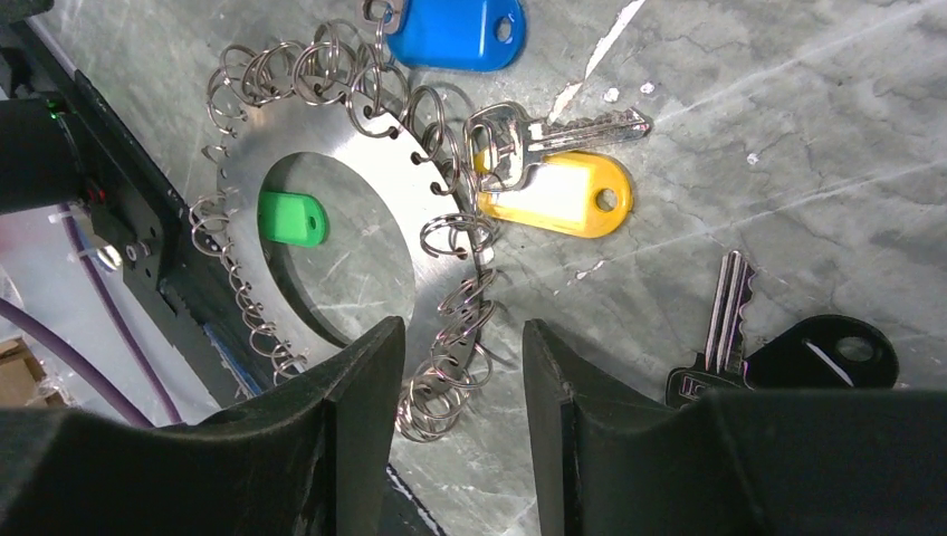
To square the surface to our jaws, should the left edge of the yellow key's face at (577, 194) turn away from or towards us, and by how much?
Turn it towards us by 33°
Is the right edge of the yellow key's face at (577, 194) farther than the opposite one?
No
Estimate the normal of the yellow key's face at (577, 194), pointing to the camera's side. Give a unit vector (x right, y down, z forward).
[-0.56, 0.22, -0.80]
